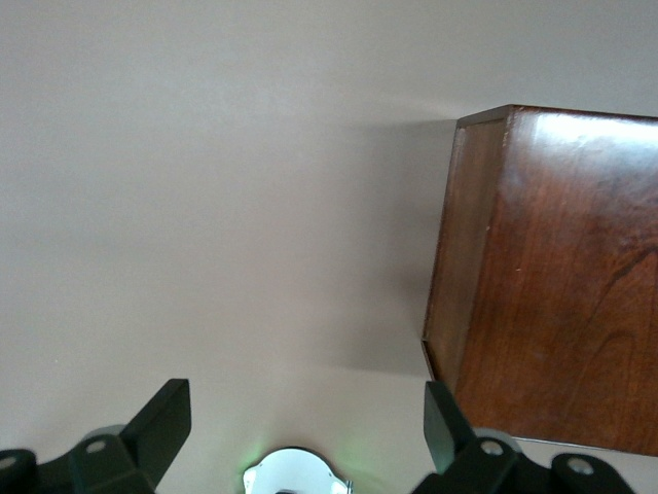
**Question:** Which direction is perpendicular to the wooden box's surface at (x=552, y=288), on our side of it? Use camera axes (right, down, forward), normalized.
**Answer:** (-0.08, 0.23, -0.97)

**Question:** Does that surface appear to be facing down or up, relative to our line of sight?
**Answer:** down

